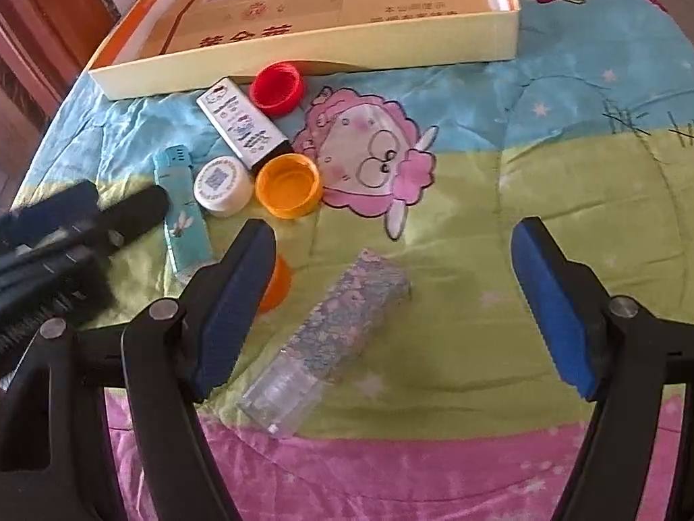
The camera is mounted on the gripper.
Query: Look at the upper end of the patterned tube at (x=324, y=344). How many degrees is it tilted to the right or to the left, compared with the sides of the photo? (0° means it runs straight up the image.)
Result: 40° to the right
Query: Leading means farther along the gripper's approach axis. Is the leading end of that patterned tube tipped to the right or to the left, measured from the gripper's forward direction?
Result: To the right
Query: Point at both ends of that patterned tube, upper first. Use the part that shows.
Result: (x=391, y=261) and (x=255, y=423)
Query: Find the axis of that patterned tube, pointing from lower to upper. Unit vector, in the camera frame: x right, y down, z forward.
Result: [0.62, -0.78, 0.09]
